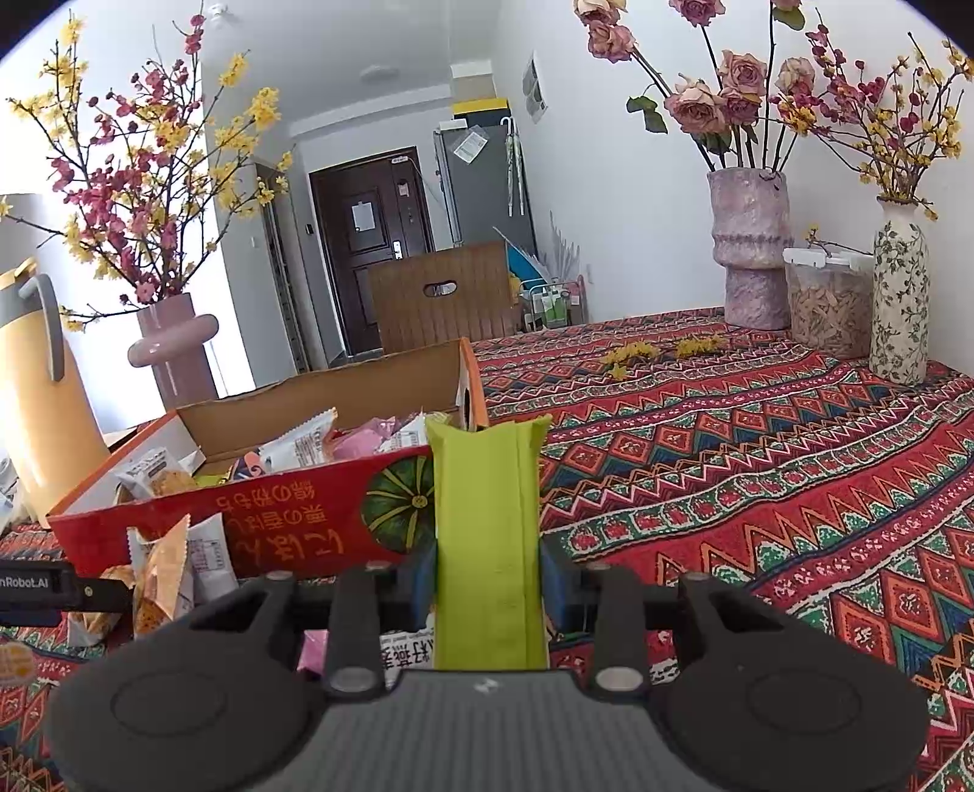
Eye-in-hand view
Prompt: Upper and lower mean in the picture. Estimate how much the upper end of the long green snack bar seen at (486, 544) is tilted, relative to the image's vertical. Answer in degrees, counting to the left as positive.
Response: 2

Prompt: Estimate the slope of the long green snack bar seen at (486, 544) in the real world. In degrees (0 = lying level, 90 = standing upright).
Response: 29 degrees

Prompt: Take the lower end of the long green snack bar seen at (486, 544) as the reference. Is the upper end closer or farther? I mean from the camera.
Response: farther

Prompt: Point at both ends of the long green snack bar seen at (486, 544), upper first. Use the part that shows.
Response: (482, 417) and (489, 670)

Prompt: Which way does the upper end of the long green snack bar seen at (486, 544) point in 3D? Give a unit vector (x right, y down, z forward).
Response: [-0.02, -0.74, 0.67]

